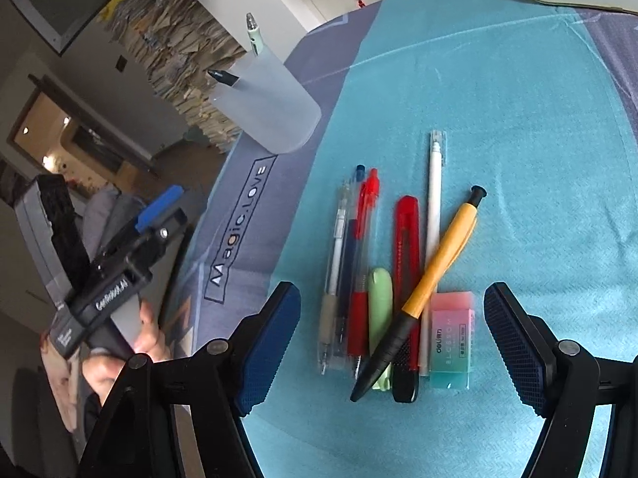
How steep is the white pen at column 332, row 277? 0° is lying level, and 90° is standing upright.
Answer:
2 deg
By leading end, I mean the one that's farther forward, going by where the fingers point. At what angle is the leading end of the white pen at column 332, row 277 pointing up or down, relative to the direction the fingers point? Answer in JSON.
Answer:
{"direction": "up", "degrees": 44}
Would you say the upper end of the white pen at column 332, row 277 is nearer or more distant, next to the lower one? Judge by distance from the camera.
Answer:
more distant
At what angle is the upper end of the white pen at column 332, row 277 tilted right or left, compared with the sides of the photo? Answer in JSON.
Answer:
{"direction": "right", "degrees": 7}
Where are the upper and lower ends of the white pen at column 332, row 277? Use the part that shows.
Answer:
column 346, row 181 and column 321, row 373
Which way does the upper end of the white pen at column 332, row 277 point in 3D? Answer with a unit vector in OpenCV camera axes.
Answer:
(0.16, -0.90, 0.39)
